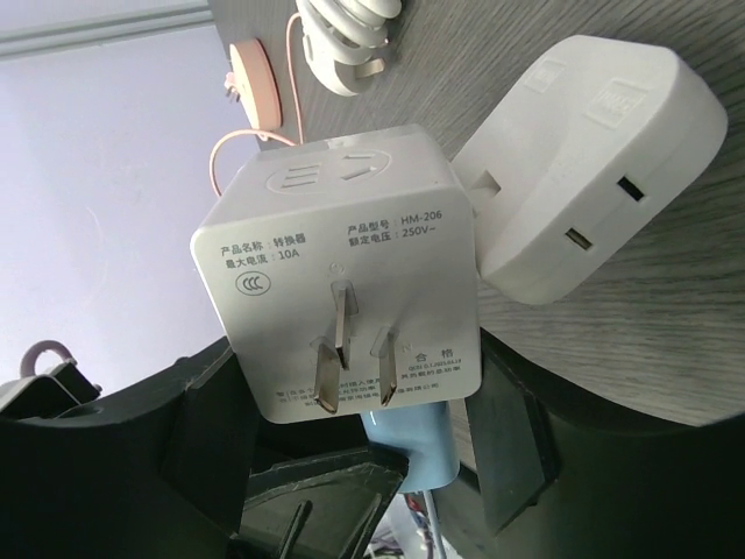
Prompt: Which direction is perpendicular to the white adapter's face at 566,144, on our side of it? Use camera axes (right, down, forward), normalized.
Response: (-0.83, -0.39, -0.40)

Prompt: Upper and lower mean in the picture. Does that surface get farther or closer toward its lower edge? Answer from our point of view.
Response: closer

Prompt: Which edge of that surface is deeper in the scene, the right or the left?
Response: the left edge

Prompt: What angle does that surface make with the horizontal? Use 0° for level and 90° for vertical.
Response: 43°

